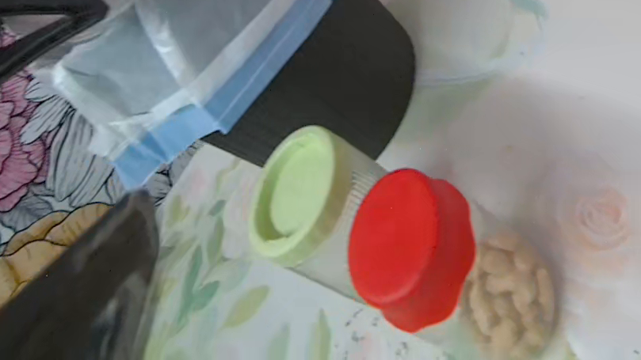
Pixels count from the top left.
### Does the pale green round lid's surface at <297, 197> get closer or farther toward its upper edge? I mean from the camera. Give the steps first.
Normal (right, down, forward): [-0.74, -0.35, -0.57]
Result: Farther

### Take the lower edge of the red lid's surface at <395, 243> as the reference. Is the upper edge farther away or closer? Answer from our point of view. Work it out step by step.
Normal (right, down, forward): [-0.68, -0.31, -0.66]
Result: Farther away

